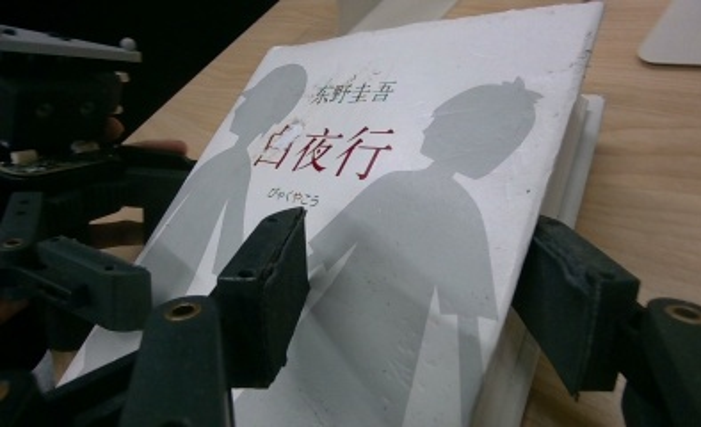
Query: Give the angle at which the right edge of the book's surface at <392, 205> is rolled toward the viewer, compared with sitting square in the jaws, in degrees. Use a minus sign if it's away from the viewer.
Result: 28
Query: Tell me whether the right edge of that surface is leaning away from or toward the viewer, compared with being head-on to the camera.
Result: toward the viewer
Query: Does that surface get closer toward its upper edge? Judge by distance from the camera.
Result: no
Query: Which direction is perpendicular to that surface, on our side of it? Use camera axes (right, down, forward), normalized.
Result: [-0.51, -0.46, -0.73]
